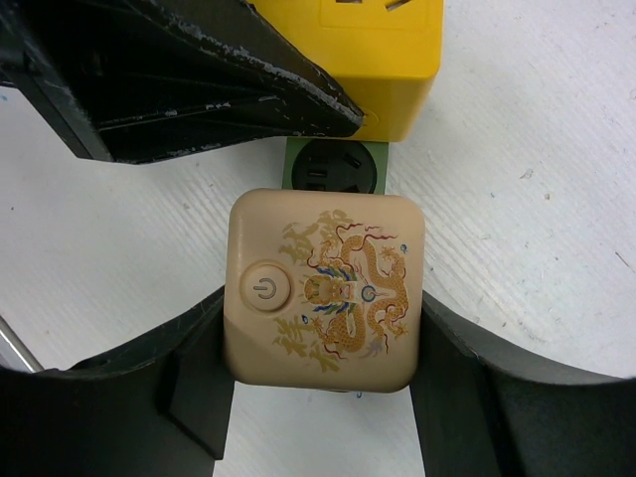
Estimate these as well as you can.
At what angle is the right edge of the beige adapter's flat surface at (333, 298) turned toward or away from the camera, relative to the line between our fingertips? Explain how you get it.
Normal (right, down, forward): [0.00, -0.05, -1.00]
Line between the fingertips: [1.00, 0.00, -0.02]
Result: Away by 1 degree.

